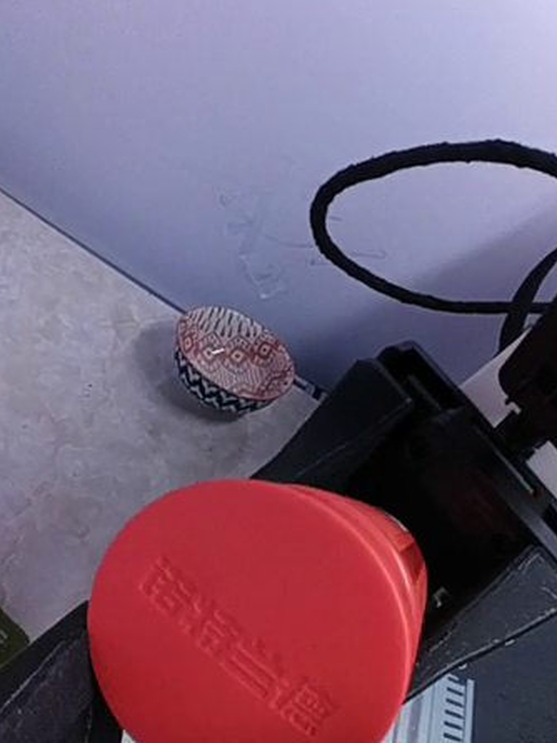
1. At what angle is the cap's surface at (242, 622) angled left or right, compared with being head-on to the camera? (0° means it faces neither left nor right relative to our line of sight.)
21° left
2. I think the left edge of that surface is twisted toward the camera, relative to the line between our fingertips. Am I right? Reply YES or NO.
NO
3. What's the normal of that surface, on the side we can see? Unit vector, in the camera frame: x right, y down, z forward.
(-0.29, -0.23, -0.93)
